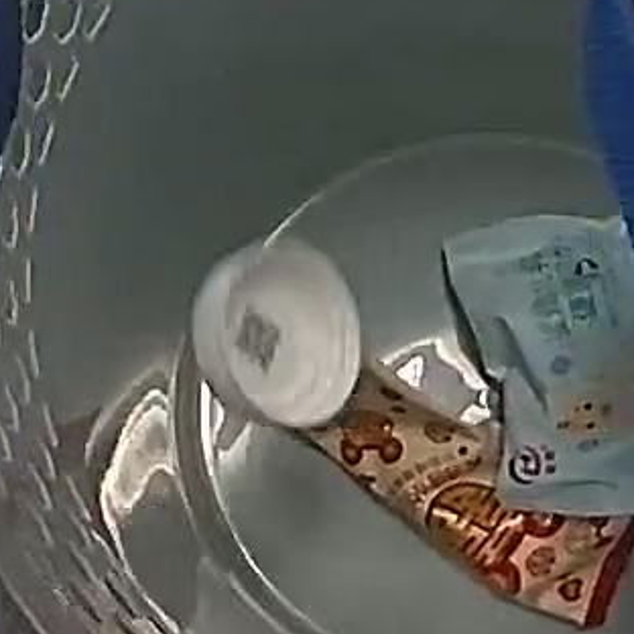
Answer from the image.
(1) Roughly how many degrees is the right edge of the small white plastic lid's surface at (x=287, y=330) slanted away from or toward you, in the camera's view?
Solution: Away from me by 7 degrees.
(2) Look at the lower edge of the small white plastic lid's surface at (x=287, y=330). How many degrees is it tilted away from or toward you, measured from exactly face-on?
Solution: Away from me by 1 degree.
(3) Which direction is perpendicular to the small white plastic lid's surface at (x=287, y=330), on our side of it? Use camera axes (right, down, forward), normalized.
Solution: x=0.15, y=0.01, z=-0.99
